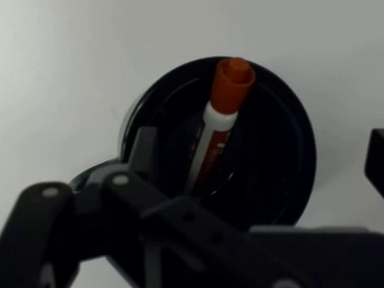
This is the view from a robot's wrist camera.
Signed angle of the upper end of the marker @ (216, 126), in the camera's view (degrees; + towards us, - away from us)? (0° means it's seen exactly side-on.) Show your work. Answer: Ends: upper (242, 58); lower (190, 195)
Axis, lower to upper (right, down, forward): (0.24, -0.69, -0.68)
Result: 41
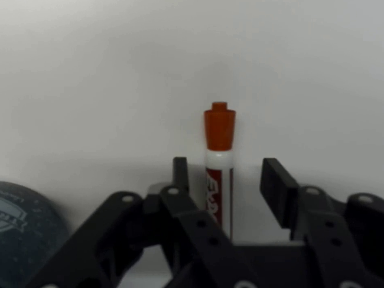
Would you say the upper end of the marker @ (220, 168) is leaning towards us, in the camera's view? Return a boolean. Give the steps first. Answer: Ends: upper (219, 102); lower (221, 238)
Axis, lower to upper (right, down, forward): (-0.04, -0.96, -0.29)
Result: true
